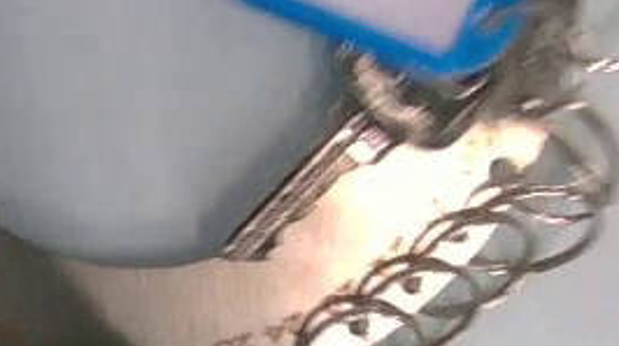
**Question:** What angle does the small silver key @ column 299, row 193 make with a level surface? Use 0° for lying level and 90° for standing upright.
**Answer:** 6 degrees

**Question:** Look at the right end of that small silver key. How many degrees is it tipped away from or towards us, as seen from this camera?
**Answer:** 0 degrees

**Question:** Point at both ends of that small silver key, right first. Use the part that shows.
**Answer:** column 376, row 120 and column 227, row 262

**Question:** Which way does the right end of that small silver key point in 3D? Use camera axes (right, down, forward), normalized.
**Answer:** x=0.72, y=-0.69, z=0.03

